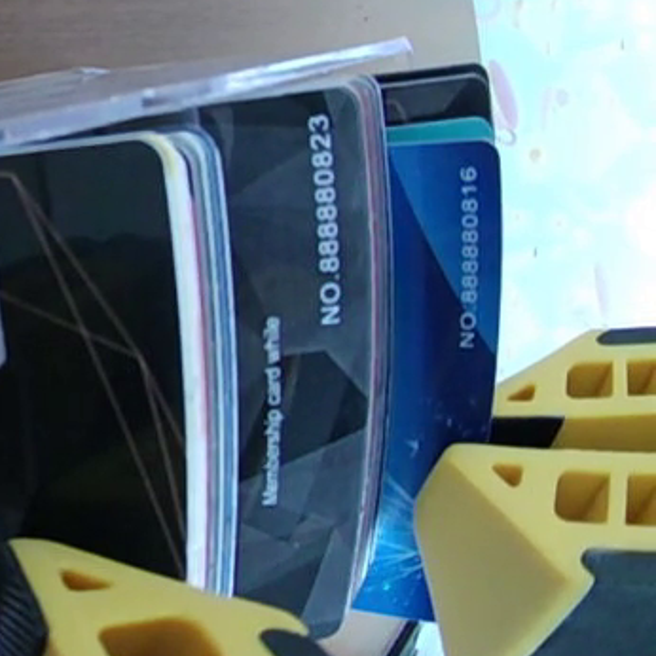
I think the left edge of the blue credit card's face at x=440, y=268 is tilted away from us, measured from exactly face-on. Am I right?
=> No
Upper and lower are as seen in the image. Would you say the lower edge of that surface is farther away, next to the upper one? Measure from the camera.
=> Yes
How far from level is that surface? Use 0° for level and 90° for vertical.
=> 62°
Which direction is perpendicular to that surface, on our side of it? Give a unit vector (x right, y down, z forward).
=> [0.10, 0.34, -0.94]
